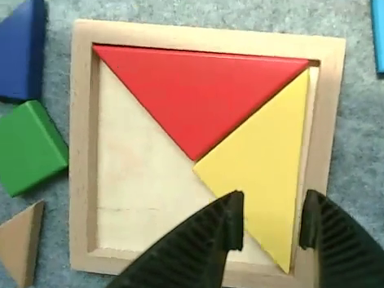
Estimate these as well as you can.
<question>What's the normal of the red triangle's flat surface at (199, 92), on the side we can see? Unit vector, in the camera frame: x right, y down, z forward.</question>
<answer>x=-0.28, y=0.18, z=-0.94</answer>
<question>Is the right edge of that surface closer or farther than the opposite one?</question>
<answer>closer</answer>
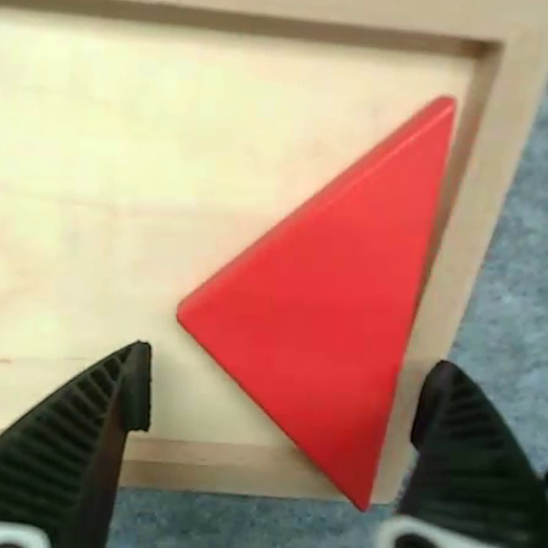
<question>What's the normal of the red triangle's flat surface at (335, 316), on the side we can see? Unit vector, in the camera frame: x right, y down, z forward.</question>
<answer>x=0.16, y=0.38, z=-0.91</answer>
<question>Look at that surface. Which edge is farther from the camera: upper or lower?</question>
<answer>the lower edge</answer>
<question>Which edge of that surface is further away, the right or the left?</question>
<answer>the right edge</answer>
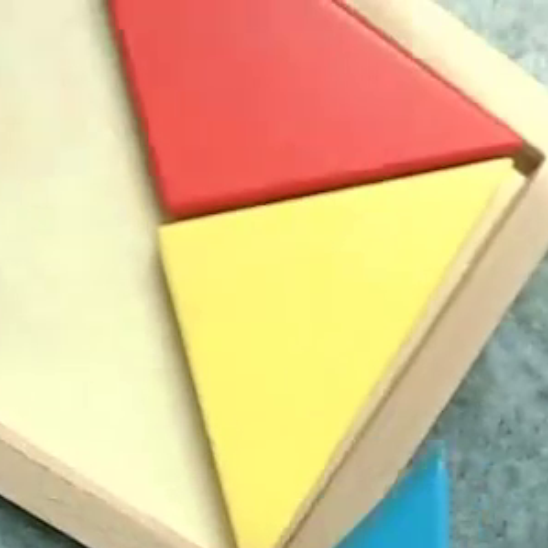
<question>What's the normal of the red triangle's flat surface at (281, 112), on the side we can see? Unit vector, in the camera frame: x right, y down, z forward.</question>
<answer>x=0.00, y=-0.08, z=-1.00</answer>
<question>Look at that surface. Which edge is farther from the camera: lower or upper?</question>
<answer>the upper edge</answer>
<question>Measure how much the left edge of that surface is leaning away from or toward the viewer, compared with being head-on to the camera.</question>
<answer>1° toward the viewer</answer>
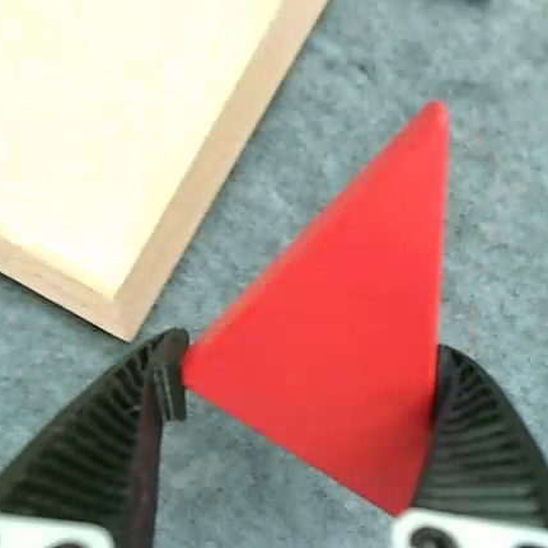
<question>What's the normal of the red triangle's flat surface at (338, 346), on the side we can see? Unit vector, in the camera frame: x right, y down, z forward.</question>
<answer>x=-0.09, y=0.37, z=-0.92</answer>
